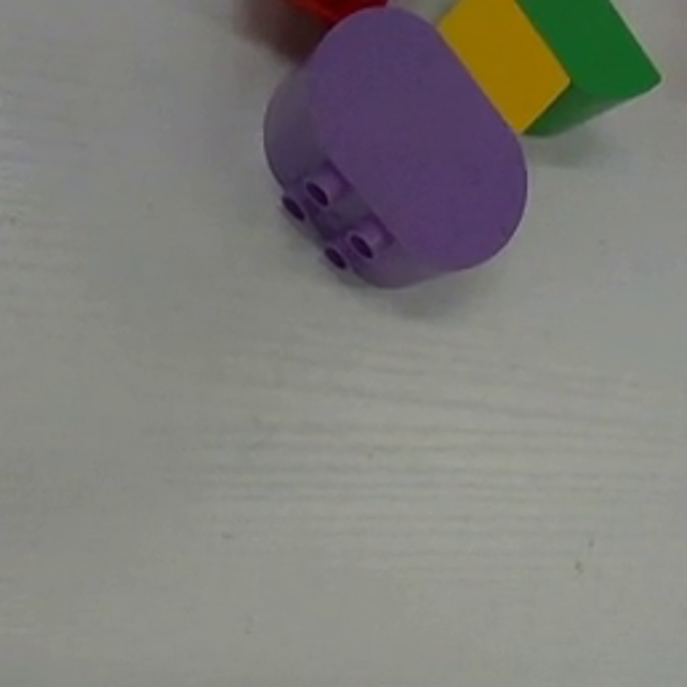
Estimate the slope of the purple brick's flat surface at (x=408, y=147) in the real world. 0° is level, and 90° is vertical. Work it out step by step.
Normal (right, down, forward): (0.37, -0.08, -0.92)
Up: (0.38, -0.10, -0.92)
Result: 1°.
